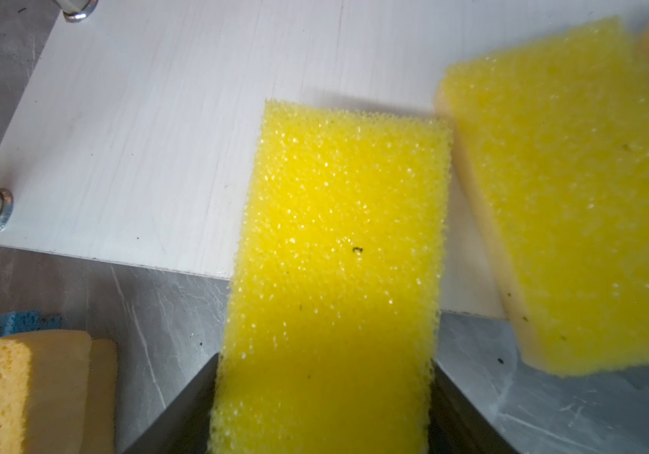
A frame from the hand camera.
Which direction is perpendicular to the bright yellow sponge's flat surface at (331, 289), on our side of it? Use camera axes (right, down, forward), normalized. (-0.06, -0.13, -0.99)
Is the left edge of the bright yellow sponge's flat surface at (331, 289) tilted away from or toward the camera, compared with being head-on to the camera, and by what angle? 2° away.
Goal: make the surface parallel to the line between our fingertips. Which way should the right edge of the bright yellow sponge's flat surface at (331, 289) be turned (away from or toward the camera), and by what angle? Turn it 4° away from the camera.
